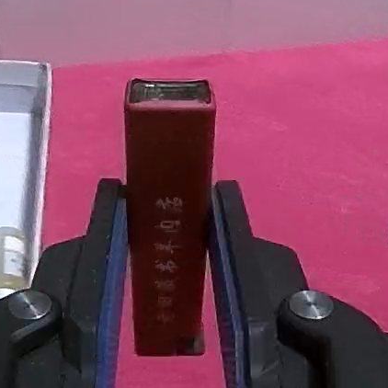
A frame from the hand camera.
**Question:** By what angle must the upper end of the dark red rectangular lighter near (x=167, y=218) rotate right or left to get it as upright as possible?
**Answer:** Turn it 4 degrees right.

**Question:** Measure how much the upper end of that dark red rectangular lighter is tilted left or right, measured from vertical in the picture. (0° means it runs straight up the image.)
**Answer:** 1 degree right.

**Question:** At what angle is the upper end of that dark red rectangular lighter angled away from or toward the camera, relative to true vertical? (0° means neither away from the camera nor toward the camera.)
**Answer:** 8 degrees away from the camera.

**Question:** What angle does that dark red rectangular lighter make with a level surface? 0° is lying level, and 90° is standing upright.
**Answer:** 81 degrees.

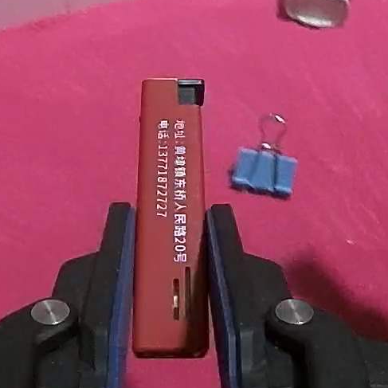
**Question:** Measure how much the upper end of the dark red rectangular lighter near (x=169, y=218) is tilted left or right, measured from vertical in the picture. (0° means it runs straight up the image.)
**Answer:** 1 degree right.

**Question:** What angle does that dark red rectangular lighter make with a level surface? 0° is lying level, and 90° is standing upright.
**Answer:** 12 degrees.

